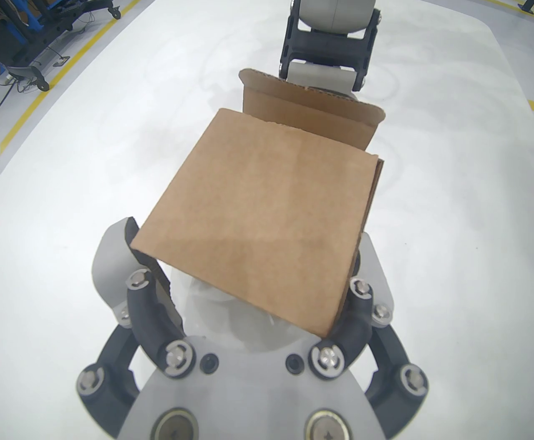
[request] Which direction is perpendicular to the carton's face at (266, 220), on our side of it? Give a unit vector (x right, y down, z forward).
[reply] x=0.02, y=-0.36, z=-0.93
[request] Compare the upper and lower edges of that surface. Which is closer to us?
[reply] lower
